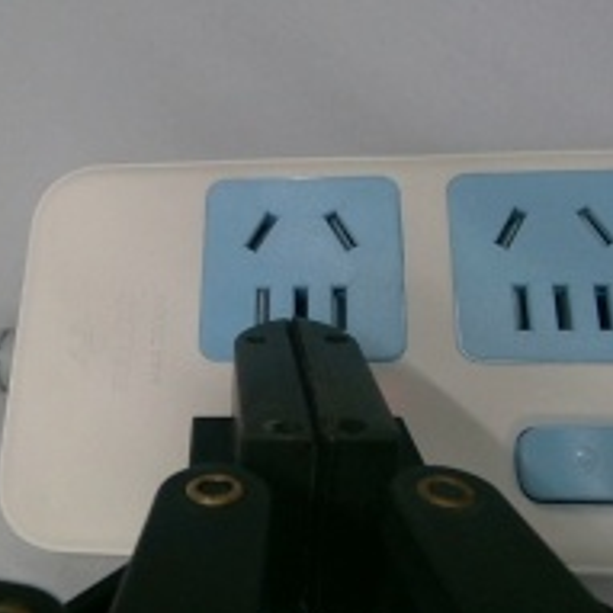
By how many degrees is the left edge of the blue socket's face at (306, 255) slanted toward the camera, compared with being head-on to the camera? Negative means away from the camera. 0
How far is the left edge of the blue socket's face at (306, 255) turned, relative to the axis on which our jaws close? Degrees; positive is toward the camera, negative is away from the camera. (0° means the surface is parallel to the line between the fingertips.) -7
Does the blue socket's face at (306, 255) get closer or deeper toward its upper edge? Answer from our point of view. Deeper.
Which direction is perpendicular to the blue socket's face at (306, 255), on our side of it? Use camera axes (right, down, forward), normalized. [0.00, -0.33, -0.95]
